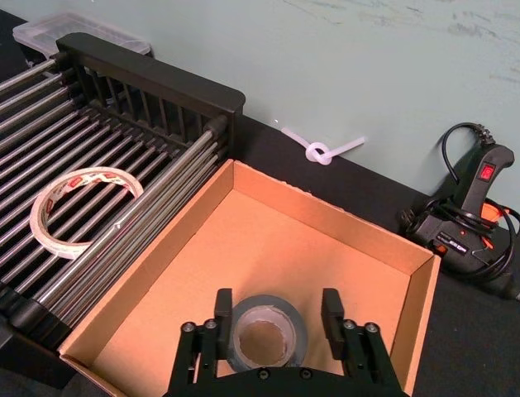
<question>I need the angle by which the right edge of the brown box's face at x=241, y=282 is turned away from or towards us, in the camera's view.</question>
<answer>1° away from us</answer>
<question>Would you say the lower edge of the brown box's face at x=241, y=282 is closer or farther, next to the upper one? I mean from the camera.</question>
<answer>closer</answer>
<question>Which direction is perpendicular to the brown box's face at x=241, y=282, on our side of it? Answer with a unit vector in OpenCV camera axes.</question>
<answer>[0.06, -0.63, -0.78]</answer>
